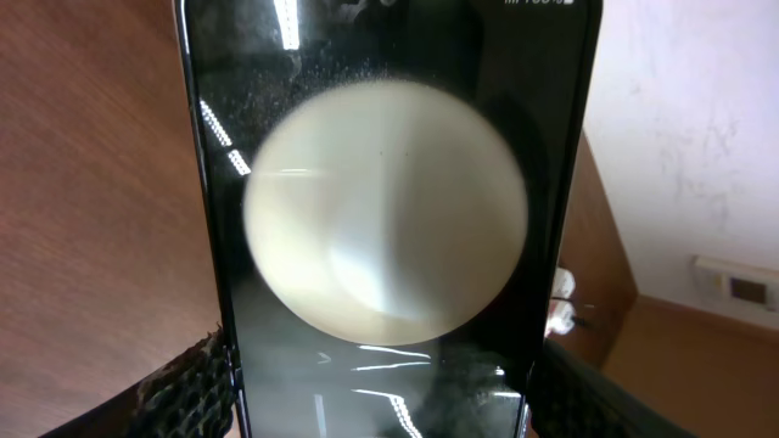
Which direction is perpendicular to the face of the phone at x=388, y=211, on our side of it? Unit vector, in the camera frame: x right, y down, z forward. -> x=0.03, y=0.27, z=-0.96
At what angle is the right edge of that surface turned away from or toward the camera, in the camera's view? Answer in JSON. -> {"direction": "away", "degrees": 2}
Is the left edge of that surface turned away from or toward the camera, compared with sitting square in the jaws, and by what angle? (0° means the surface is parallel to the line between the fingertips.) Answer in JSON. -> {"direction": "toward", "degrees": 2}
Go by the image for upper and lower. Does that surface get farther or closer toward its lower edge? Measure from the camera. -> Farther
